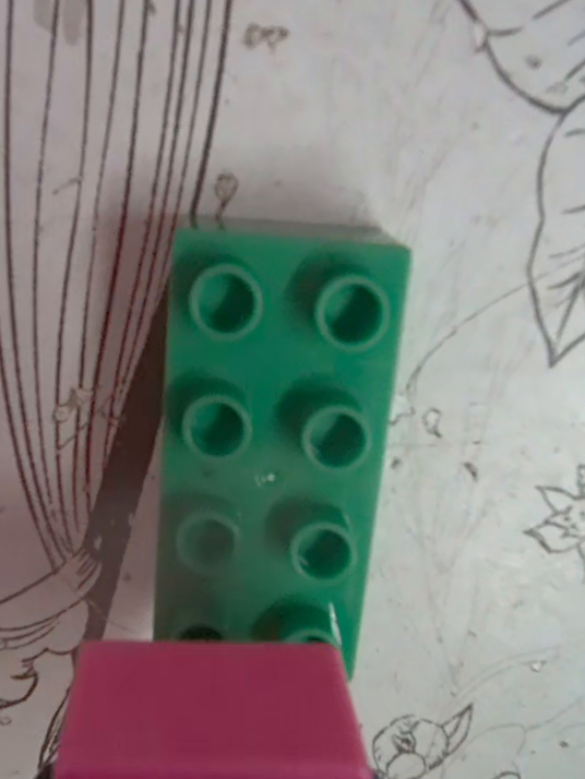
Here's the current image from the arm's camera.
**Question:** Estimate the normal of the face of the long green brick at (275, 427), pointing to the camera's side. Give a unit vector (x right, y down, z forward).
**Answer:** [0.04, 0.27, -0.96]

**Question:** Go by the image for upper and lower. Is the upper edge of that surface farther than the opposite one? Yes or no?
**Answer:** no

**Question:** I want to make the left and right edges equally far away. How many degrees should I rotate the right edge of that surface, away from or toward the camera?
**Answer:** turn it toward the camera by 1 deg

